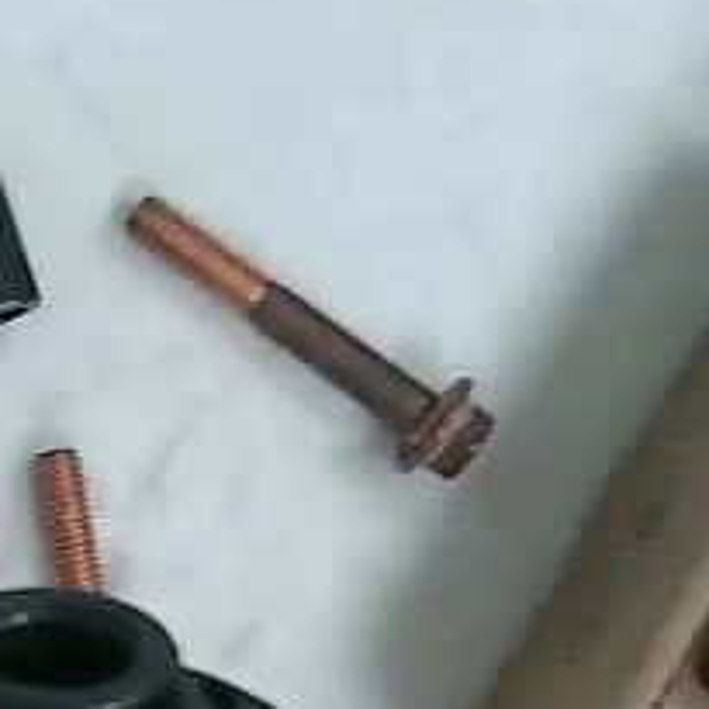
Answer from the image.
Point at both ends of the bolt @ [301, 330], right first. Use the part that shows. [476, 454] and [129, 207]
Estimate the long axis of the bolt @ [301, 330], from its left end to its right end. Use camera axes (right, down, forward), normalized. (0.81, 0.59, 0.08)
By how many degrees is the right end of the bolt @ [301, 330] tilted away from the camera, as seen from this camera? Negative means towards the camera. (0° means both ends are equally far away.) 2
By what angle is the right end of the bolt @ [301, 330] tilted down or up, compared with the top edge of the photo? 36 degrees down
